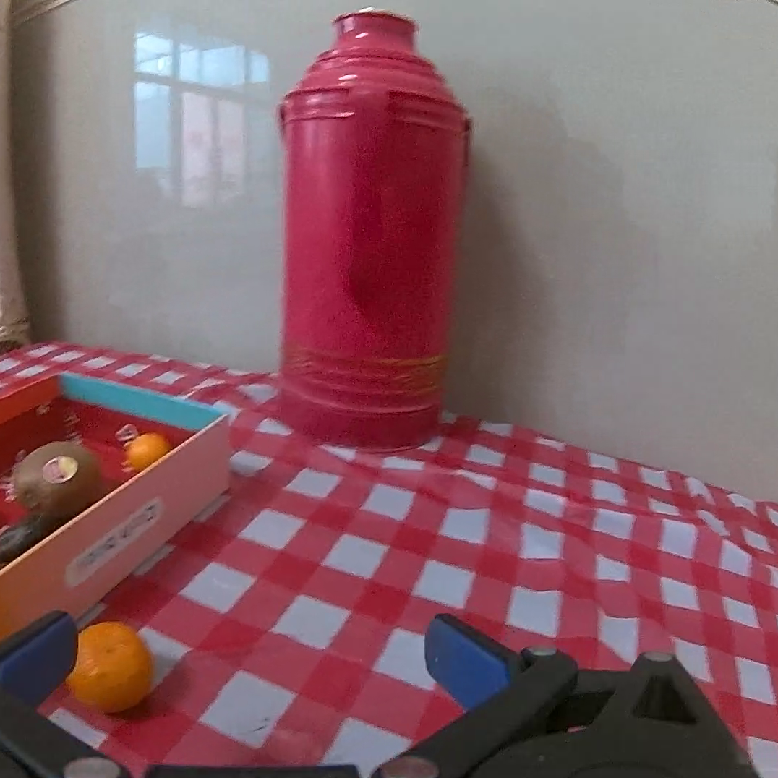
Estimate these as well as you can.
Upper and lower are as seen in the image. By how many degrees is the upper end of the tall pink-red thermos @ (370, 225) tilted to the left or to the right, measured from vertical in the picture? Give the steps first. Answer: Ends: upper (369, 8); lower (357, 447)
Result: Right by 2 degrees
